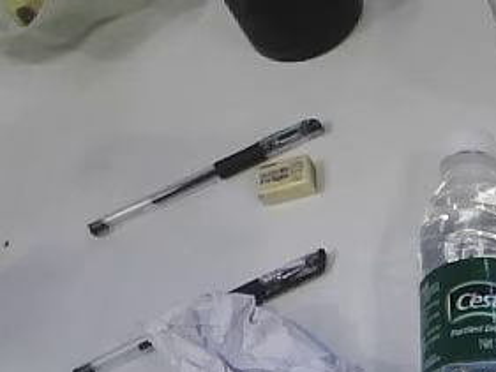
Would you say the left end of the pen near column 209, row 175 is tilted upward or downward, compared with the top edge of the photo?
downward
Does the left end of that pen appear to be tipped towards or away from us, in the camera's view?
away from us
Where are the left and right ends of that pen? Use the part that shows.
column 89, row 230 and column 322, row 123
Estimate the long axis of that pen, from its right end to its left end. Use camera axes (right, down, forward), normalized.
[-0.86, 0.44, 0.25]
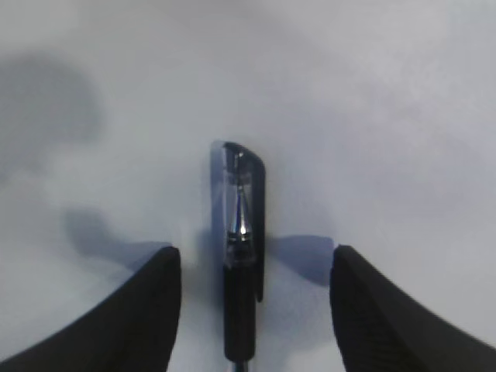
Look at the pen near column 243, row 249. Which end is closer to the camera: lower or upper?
the upper end
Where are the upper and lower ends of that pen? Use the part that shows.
column 248, row 143 and column 238, row 371
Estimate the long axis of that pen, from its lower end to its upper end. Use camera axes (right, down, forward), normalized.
[0.04, -0.98, -0.22]
